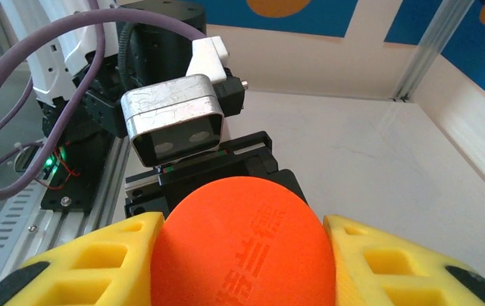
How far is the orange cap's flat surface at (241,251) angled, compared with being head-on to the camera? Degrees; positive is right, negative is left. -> 2
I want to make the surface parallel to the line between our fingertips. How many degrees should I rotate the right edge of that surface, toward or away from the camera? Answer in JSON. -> {"turn": "toward", "degrees": 3}
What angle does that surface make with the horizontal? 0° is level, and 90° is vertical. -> 19 degrees
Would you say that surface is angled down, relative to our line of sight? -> nope
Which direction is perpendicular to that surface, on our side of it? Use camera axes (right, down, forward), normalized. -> x=0.05, y=-0.44, z=-0.90
